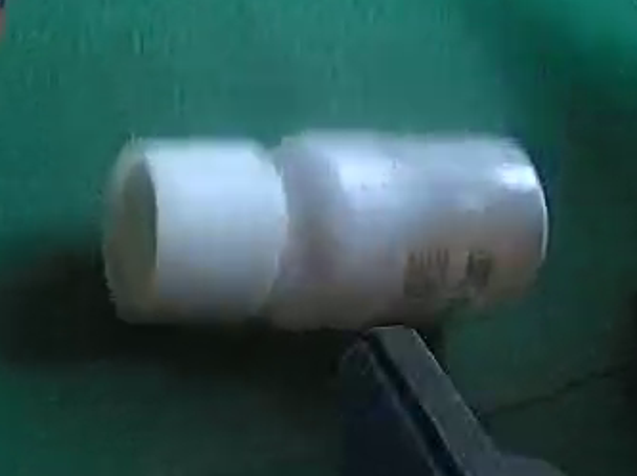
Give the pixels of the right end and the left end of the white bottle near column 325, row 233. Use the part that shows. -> column 546, row 227 and column 104, row 234
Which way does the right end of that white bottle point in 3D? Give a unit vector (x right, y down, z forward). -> (0.89, -0.01, 0.45)
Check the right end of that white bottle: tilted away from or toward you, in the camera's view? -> away
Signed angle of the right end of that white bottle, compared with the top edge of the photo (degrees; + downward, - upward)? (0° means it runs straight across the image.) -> -1
